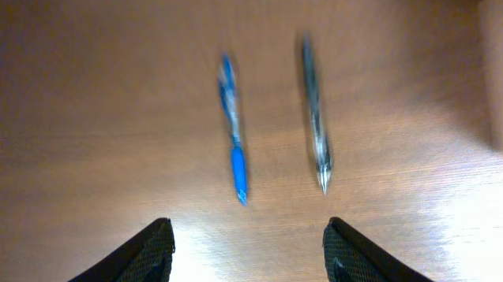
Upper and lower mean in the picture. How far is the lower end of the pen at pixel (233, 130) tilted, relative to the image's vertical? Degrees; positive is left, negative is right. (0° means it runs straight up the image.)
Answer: -8
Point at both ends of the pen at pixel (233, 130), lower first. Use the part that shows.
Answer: (244, 204) and (223, 54)
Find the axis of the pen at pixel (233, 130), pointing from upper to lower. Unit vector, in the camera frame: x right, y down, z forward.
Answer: [0.14, 0.99, 0.02]
